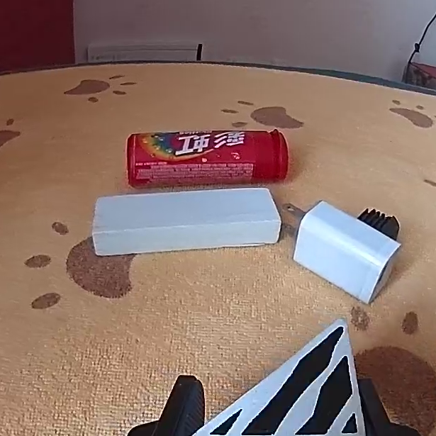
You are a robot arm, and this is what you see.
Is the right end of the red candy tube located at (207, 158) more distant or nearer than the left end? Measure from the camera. more distant
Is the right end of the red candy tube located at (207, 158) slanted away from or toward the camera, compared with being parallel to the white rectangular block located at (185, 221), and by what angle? 1 deg away from the camera
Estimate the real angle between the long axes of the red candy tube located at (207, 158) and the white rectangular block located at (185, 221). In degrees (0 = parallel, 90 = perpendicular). 2 deg
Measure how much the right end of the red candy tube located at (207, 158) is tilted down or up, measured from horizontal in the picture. 3 deg up
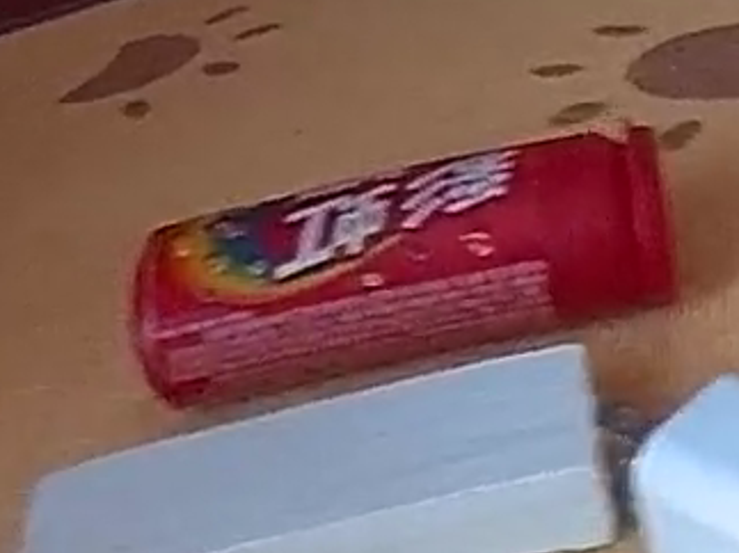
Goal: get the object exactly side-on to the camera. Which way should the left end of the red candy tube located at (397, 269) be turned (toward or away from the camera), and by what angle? turn it 7 deg toward the camera
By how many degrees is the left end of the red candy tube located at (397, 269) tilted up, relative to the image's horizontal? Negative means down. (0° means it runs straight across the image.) -13
